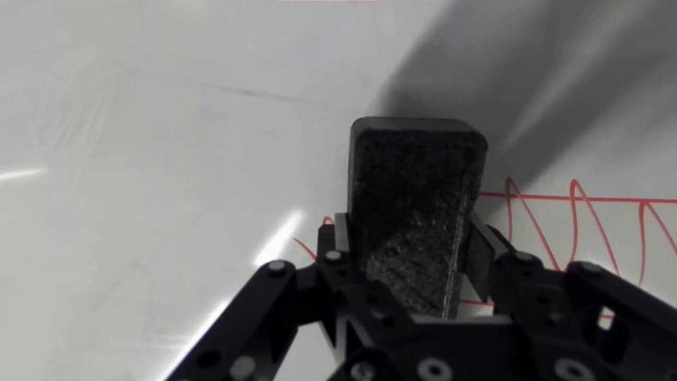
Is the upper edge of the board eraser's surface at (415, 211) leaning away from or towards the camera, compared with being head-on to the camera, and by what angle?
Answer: towards by 21°
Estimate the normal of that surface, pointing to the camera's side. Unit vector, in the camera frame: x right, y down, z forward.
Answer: x=-0.01, y=0.29, z=-0.96
